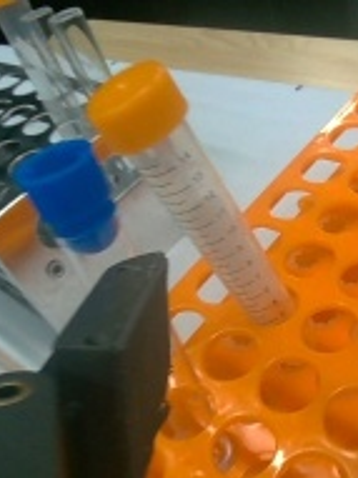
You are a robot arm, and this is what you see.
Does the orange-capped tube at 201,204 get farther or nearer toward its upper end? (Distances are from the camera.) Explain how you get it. Ends: upper 115,76; lower 280,321
Axis, lower to upper (right, down, forward): x=-0.48, y=-0.64, z=-0.60
Result: Nearer.
